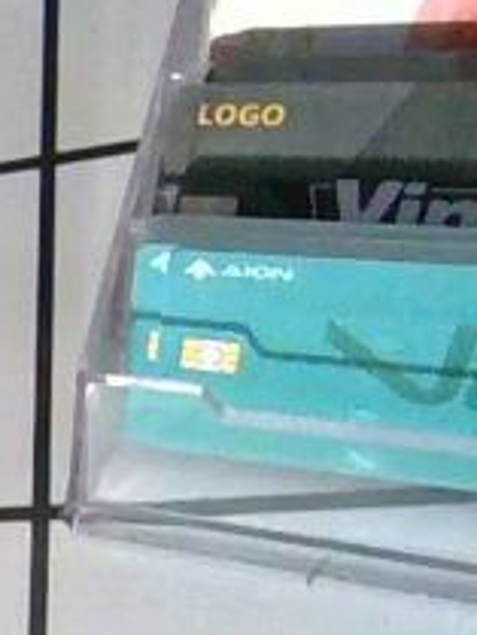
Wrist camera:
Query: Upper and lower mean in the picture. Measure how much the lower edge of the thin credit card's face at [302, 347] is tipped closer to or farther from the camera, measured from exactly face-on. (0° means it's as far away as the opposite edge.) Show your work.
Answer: Normal (right, down, forward): x=-0.16, y=0.60, z=-0.79
Result: 38 degrees farther
